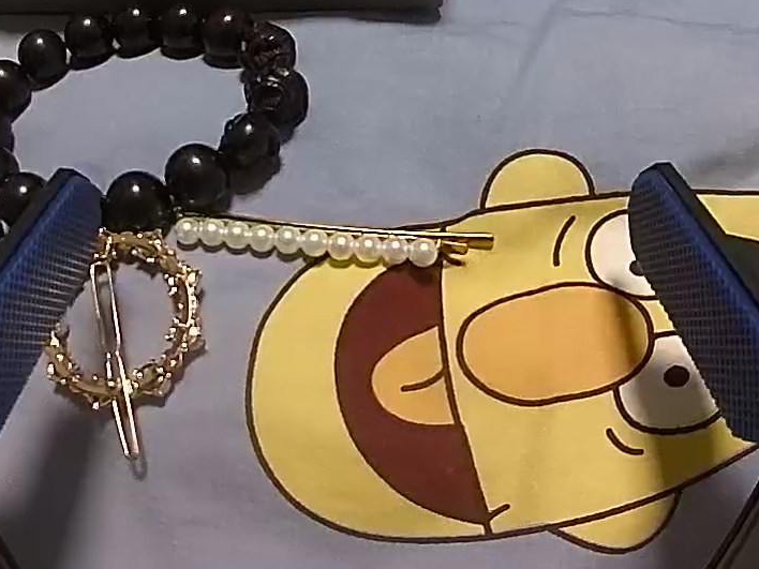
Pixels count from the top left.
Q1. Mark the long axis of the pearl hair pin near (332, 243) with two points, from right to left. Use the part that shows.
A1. (493, 249) and (172, 226)

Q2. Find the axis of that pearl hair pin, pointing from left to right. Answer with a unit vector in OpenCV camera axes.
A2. (1.00, 0.06, -0.03)

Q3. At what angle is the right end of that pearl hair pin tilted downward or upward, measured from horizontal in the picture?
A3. downward by 4 deg

